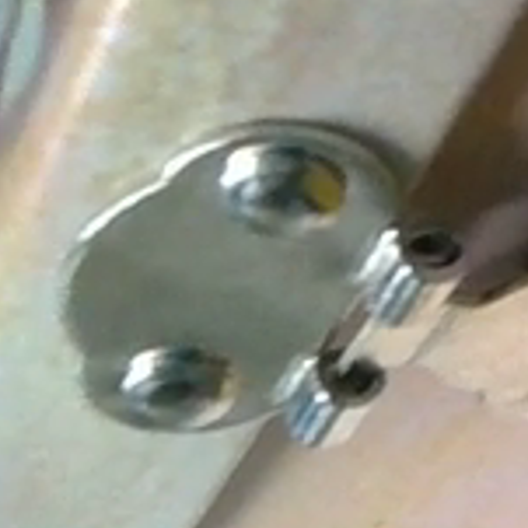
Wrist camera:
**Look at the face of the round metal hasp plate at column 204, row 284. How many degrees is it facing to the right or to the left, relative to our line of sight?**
1 deg to the left

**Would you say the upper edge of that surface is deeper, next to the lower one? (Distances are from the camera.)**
no

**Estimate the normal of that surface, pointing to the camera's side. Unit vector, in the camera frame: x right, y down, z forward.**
x=0.01, y=0.74, z=-0.67

